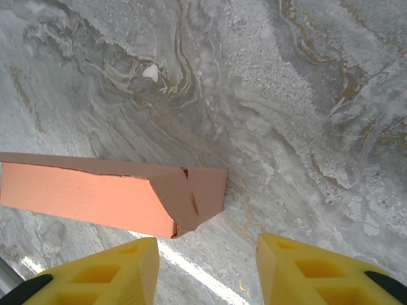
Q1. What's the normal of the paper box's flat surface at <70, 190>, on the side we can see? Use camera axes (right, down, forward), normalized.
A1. [-0.33, 0.14, -0.93]

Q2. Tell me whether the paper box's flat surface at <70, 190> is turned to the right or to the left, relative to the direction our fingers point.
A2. Left

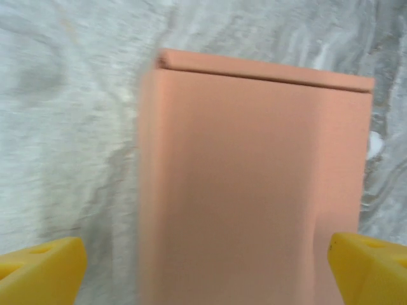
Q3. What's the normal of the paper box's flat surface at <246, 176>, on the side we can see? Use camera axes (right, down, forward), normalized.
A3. [0.31, 0.12, -0.94]

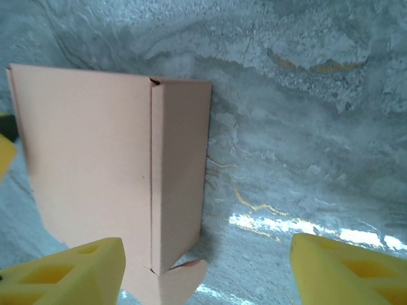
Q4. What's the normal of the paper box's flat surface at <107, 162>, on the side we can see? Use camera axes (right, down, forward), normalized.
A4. [-0.57, 0.24, -0.79]

